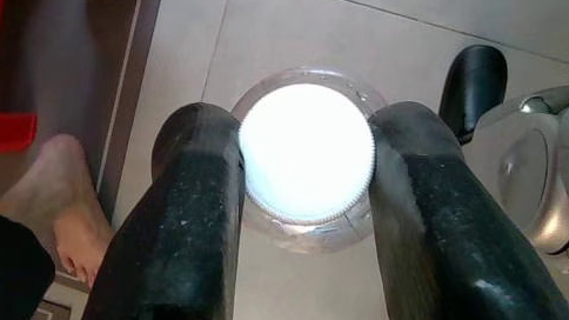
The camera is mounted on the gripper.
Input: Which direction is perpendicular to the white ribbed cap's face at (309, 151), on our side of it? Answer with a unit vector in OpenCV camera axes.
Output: x=0.13, y=0.03, z=-0.99
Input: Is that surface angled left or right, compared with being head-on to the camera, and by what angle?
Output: right by 11 degrees
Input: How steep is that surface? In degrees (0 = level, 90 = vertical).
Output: 17 degrees
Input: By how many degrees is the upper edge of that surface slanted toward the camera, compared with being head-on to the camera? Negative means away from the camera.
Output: 1
